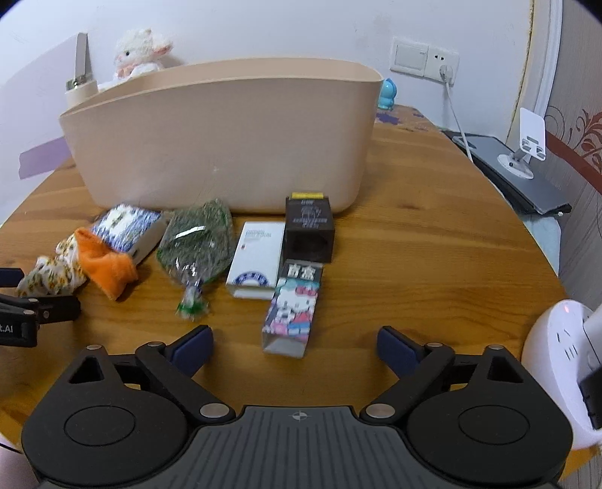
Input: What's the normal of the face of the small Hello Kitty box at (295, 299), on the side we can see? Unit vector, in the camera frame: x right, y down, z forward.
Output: (0.00, -0.73, -0.68)
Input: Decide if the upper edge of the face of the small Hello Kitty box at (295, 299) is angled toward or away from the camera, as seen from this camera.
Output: away
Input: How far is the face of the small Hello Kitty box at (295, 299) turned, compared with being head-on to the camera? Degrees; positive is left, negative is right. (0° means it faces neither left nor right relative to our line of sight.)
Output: 1
